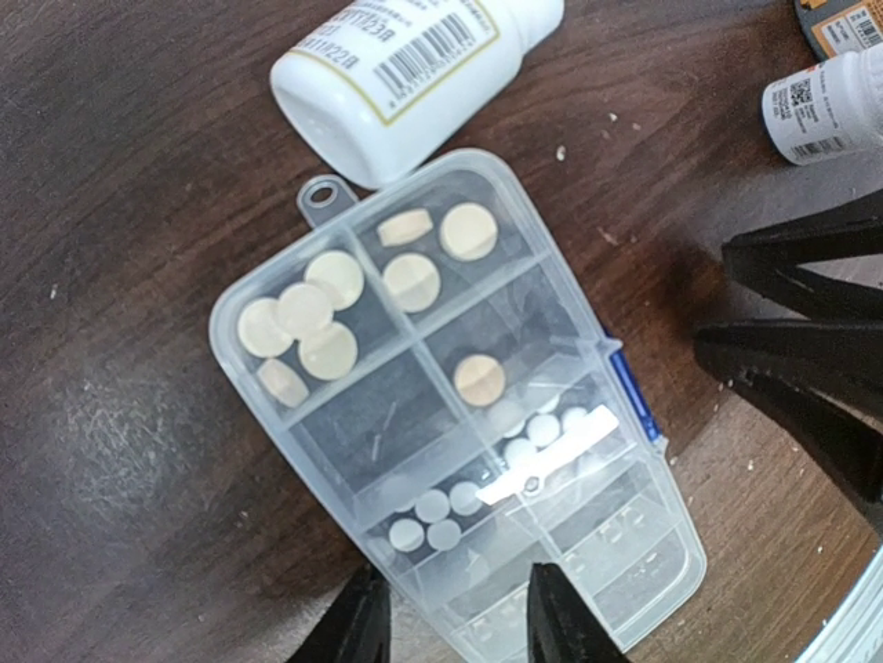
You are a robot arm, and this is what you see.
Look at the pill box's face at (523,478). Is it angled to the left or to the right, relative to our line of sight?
right
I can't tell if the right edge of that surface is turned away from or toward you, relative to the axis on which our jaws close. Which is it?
away
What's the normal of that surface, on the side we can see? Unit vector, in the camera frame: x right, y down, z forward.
[0.20, 0.01, -0.98]
